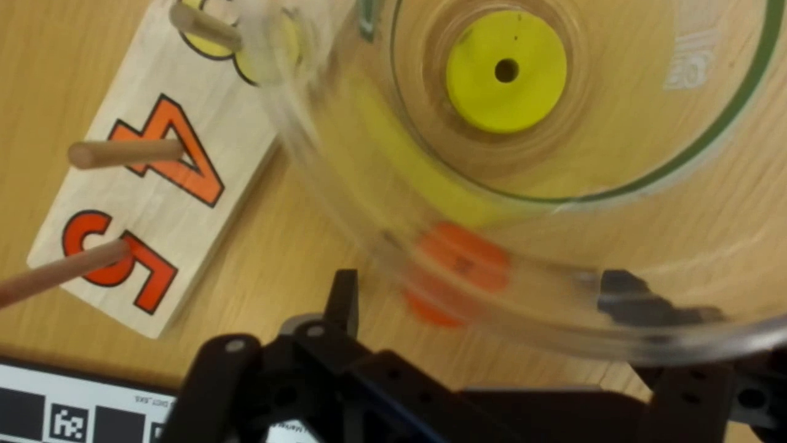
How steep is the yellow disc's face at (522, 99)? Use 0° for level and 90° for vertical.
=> 1 deg.
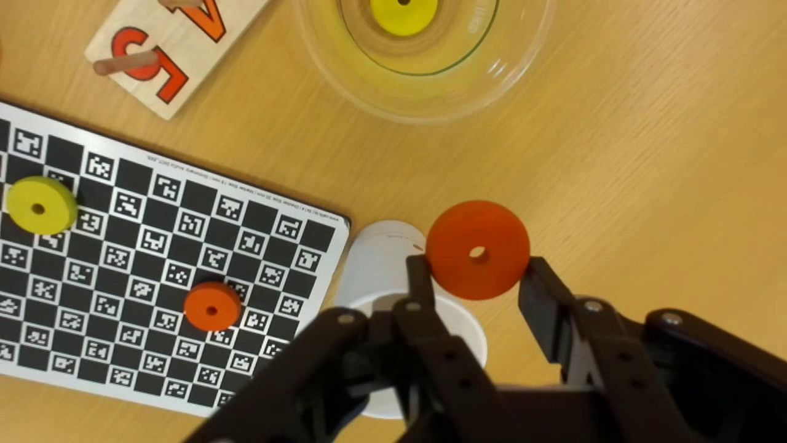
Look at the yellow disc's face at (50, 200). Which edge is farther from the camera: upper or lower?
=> Lower.
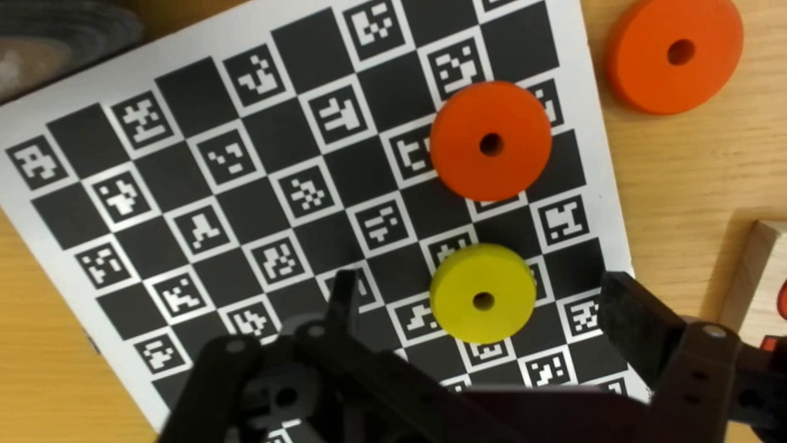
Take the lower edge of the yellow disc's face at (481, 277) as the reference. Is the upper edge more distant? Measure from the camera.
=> No.
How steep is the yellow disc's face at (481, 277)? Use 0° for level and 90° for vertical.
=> 1 deg.
